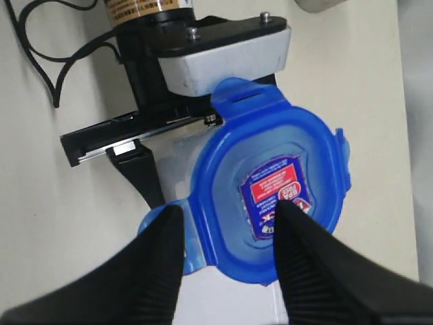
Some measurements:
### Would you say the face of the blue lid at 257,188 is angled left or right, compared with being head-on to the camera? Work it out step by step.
Normal (right, down, forward): (0.46, 0.04, -0.89)
Result: Right.

